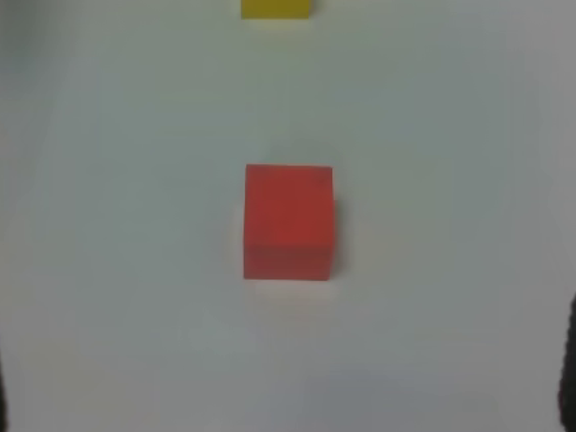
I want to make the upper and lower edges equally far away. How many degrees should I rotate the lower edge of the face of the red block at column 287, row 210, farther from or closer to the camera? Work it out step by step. Normal (right, down, forward): [0.05, -0.45, -0.89]
Result: Turn it farther from the camera by 27 deg.
